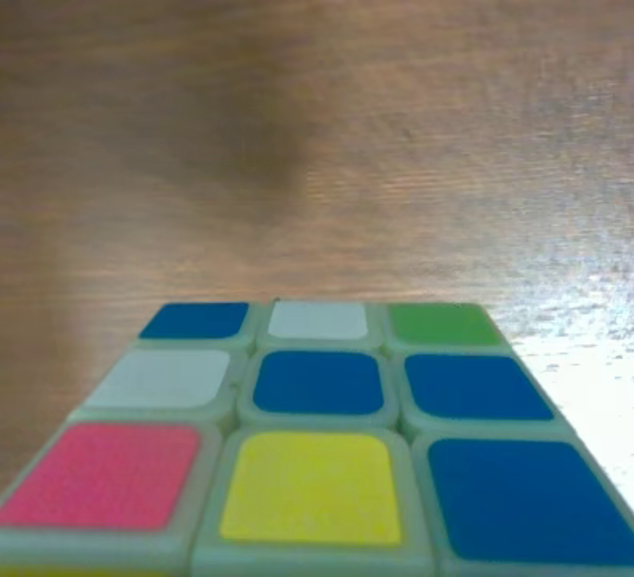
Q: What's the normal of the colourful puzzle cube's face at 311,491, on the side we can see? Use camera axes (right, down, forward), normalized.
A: (0.03, -0.92, -0.39)
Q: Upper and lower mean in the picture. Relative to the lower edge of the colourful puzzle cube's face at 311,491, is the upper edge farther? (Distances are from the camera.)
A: yes
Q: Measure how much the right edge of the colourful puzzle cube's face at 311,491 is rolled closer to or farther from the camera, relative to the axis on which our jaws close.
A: farther by 1°
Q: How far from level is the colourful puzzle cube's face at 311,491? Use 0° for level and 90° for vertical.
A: 89°
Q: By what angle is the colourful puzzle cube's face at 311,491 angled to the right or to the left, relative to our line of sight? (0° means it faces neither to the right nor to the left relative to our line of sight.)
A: right by 2°
